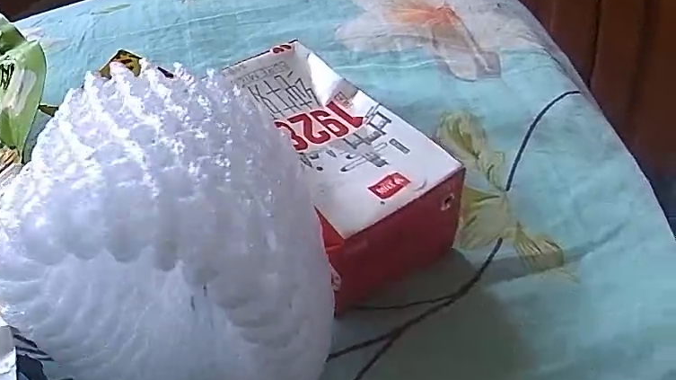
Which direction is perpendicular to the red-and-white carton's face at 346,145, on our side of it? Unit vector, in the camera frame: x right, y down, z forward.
[-0.02, -0.72, -0.69]
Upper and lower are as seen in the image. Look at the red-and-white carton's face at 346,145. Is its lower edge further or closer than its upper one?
closer
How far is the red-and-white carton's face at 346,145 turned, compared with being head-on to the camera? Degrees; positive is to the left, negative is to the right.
2
